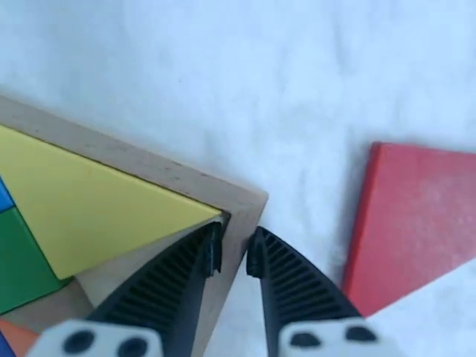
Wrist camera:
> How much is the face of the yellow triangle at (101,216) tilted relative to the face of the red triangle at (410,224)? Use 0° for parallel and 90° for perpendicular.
5 degrees
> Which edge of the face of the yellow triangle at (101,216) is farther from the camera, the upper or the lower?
Lower
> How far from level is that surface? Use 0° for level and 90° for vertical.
8 degrees
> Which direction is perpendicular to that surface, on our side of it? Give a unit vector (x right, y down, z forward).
(-0.02, 0.29, -0.96)
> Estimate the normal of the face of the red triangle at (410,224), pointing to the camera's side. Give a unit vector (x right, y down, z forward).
(-0.09, 0.25, -0.96)
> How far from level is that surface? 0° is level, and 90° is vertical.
4 degrees
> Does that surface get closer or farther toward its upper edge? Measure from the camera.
Closer
